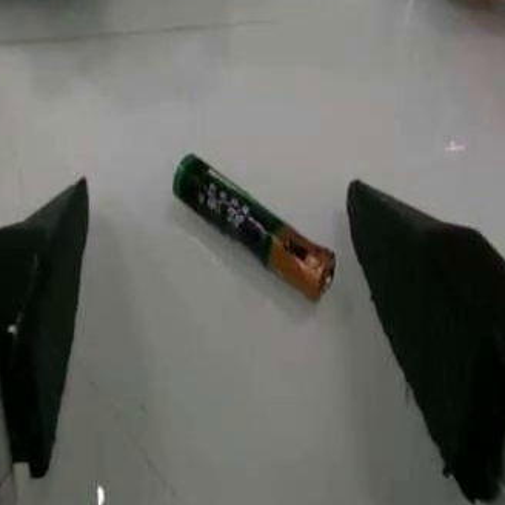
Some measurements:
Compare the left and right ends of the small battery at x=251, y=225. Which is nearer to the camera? the right end
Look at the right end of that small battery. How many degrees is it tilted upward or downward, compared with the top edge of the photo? downward by 38°
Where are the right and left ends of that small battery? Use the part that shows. x=329, y=286 and x=176, y=167
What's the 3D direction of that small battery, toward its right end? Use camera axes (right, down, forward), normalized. (0.82, 0.50, -0.27)
